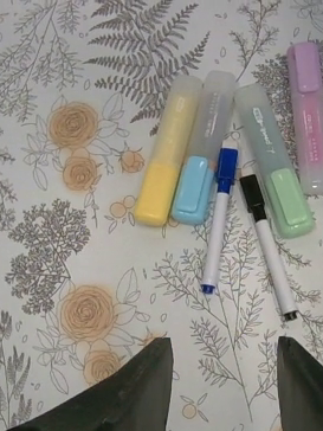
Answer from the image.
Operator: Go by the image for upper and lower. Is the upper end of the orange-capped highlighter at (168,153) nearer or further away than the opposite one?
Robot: further away
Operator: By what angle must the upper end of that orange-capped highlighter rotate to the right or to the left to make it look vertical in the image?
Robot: turn it to the left by 17 degrees
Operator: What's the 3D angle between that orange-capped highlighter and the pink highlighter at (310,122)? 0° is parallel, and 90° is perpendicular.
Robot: 18 degrees
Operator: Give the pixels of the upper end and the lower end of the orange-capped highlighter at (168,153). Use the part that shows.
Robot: (192,76) and (146,224)
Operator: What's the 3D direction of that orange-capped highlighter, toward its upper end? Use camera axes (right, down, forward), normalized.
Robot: x=0.28, y=-0.90, z=0.34
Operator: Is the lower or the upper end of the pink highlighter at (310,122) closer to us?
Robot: the lower end
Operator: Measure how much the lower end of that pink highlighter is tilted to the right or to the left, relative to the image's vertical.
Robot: to the right by 7 degrees
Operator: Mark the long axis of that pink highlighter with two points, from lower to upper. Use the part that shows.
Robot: (319,194) and (301,42)
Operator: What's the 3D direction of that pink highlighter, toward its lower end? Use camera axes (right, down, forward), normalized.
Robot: x=0.04, y=0.94, z=-0.33
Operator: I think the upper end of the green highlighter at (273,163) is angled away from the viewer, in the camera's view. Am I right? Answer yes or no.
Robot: yes
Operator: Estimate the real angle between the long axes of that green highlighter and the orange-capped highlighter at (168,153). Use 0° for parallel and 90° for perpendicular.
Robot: 29 degrees
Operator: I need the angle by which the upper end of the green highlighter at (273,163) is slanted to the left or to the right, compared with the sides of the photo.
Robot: to the left by 19 degrees
